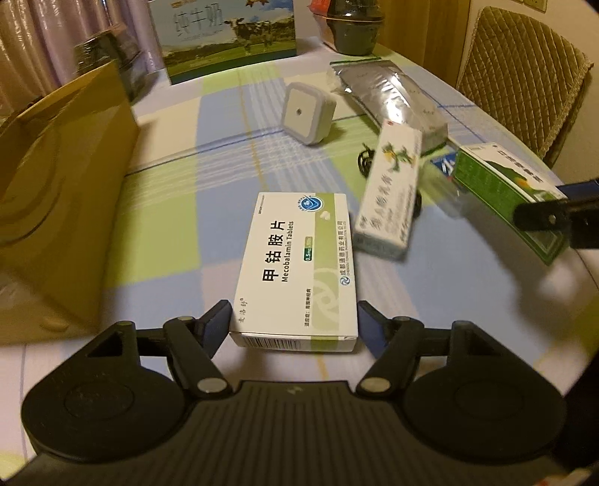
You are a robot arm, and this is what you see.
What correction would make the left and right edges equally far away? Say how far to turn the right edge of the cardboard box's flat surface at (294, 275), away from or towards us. turn it 3° away from us
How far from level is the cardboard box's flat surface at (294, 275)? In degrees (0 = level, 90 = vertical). 4°
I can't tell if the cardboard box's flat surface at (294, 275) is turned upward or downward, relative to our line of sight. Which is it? up
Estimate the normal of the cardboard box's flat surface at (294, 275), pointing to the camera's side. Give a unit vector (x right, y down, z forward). [-0.04, -0.62, -0.78]
